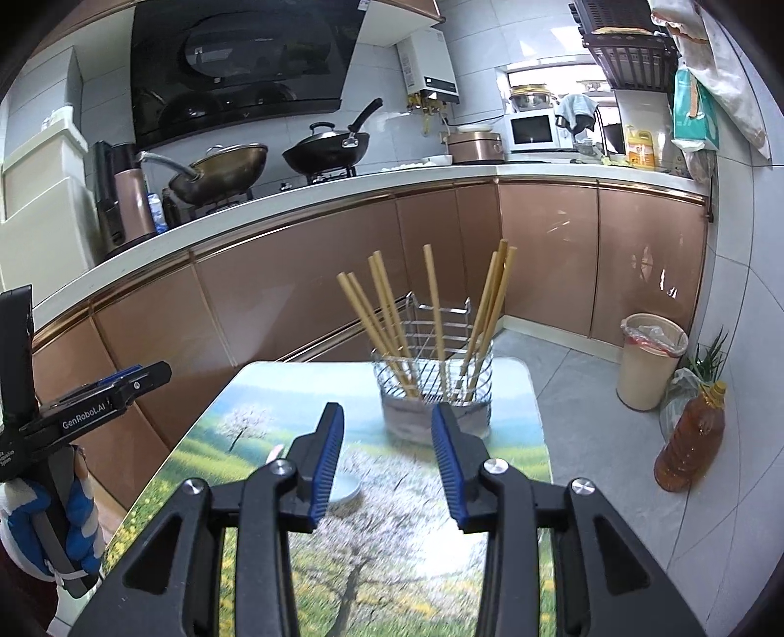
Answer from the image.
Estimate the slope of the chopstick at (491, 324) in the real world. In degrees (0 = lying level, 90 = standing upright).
70 degrees
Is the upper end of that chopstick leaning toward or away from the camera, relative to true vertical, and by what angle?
11 degrees away
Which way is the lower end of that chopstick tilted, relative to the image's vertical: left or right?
left
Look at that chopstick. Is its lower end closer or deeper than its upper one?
deeper
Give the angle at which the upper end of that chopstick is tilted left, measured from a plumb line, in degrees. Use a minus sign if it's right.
-17
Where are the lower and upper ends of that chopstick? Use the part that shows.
(466, 400) and (512, 246)
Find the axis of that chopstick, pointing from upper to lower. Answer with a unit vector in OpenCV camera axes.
[-0.17, 0.92, 0.34]
